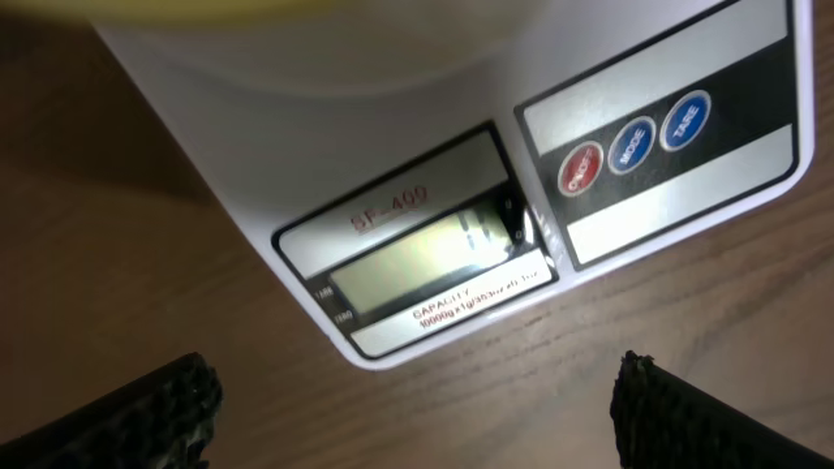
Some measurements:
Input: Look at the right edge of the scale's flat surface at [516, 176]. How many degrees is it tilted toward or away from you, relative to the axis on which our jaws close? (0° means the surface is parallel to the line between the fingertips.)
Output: away from me by 4°
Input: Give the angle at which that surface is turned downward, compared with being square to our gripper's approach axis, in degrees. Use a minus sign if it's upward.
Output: 1
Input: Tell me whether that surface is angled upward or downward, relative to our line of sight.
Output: downward
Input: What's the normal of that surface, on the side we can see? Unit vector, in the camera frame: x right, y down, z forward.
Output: [0.06, 0.45, -0.89]
